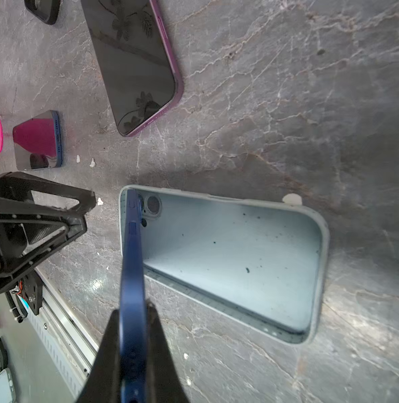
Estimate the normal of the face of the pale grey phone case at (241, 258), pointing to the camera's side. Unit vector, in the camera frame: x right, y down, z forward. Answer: (-0.48, 0.14, -0.86)
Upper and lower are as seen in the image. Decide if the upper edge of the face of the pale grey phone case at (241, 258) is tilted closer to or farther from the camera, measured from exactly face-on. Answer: Closer to the camera
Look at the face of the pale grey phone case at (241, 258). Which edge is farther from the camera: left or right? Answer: The left edge
